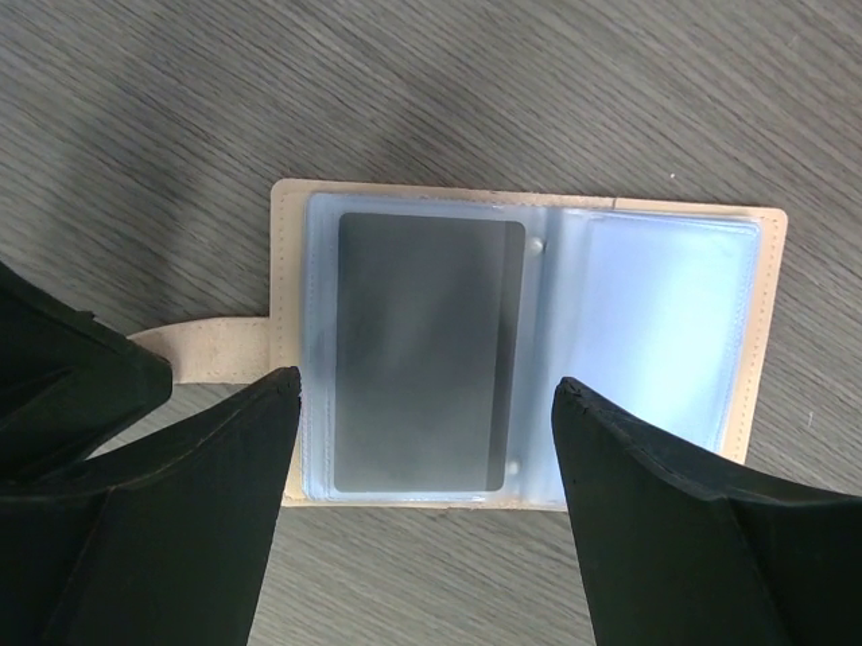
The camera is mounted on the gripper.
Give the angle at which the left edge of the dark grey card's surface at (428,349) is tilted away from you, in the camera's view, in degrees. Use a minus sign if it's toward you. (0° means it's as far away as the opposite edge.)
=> -6
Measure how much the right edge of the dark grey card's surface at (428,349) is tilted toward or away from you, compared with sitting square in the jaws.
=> 6 deg away from me
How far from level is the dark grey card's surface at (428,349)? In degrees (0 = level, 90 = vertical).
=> 3 deg
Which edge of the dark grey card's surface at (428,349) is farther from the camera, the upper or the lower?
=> the lower edge
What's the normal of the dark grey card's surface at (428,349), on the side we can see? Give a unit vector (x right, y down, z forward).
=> x=0.10, y=0.17, z=-0.98
